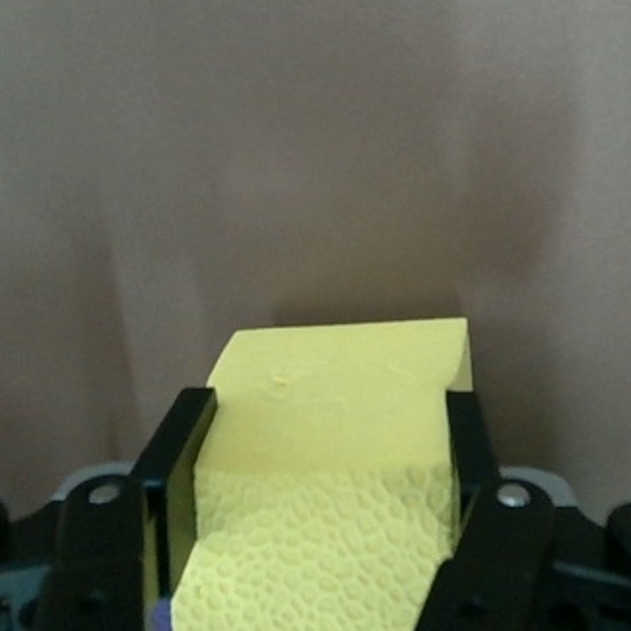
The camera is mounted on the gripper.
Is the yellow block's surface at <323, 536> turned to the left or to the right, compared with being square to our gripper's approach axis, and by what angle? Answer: 4 deg left
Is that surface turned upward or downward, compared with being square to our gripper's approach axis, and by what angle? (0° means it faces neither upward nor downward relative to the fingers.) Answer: 3 deg down
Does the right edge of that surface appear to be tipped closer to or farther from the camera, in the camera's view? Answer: closer
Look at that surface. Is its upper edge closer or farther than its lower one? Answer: closer
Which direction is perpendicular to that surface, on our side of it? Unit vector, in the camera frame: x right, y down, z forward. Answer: x=-0.14, y=0.32, z=-0.94
